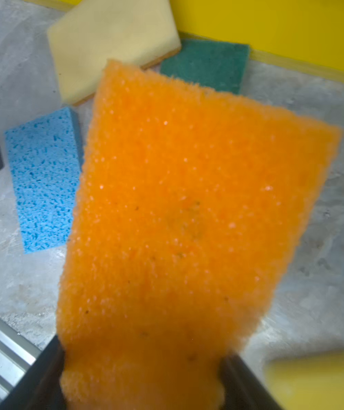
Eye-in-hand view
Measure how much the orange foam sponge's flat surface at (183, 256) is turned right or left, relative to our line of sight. 7 degrees right
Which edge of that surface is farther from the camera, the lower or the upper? the lower edge
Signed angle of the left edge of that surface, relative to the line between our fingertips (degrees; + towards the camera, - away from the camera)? -5
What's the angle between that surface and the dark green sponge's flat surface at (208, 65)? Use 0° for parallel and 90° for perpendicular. 15 degrees
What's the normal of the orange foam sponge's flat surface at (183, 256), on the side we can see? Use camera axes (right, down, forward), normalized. x=0.07, y=0.13, z=-0.99
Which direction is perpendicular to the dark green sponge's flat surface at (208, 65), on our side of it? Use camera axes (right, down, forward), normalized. x=-0.13, y=-0.04, z=-0.99
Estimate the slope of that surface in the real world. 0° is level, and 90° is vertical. 3 degrees
